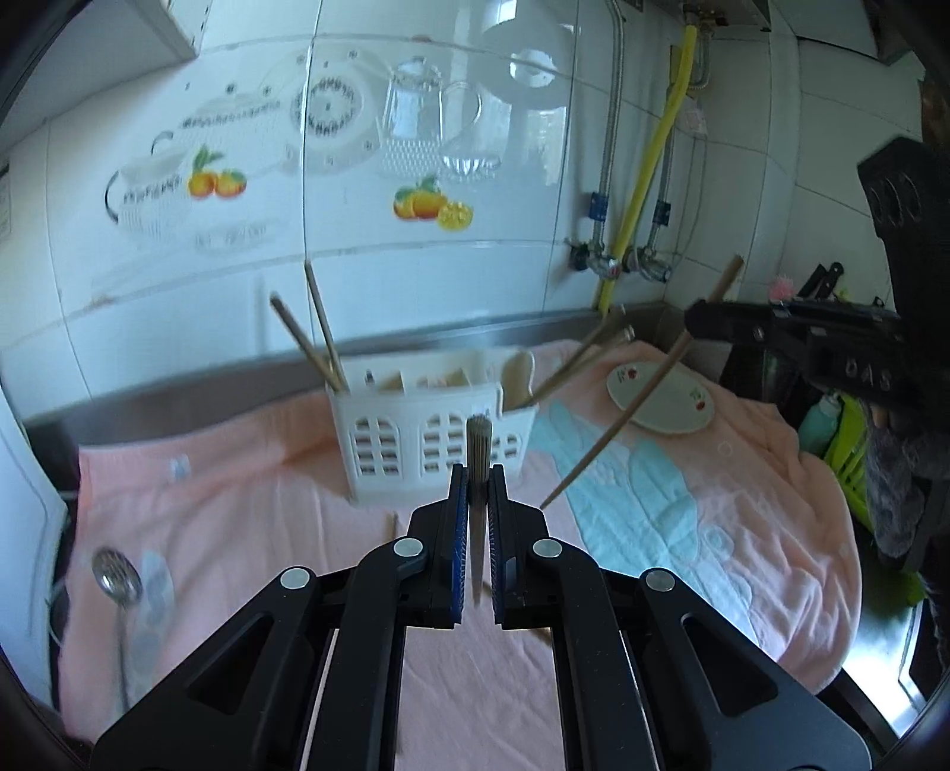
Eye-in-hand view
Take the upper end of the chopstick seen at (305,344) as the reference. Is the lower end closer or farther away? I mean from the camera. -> Farther away.
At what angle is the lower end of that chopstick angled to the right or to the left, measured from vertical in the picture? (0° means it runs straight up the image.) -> Right by 36 deg.
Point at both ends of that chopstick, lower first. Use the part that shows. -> (343,393) and (270,294)
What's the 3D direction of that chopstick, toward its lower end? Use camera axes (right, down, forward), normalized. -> [0.22, 0.60, 0.77]
